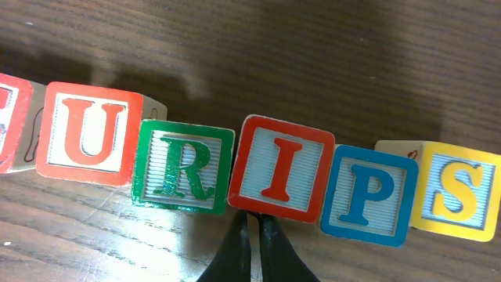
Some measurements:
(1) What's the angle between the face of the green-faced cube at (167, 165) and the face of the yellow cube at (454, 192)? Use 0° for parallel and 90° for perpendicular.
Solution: 2 degrees.
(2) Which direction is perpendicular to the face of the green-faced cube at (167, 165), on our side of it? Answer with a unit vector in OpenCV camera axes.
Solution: [0.04, -0.02, -1.00]
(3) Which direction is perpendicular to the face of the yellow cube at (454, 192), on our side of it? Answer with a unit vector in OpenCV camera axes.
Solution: [0.06, -0.01, -1.00]
